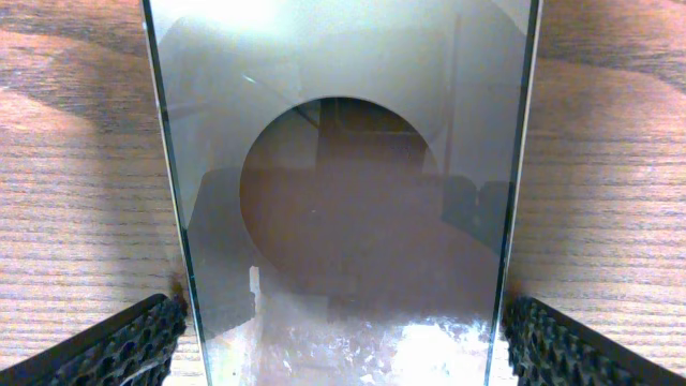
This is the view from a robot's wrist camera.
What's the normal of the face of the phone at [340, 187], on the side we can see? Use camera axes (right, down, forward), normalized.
(-0.01, 0.28, -0.96)
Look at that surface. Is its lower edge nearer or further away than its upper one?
further away
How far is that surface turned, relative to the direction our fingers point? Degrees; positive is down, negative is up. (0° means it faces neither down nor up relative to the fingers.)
-10
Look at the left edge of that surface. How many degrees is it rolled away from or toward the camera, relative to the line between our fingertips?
0 deg
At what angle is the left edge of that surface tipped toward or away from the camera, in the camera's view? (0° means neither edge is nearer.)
1 deg away
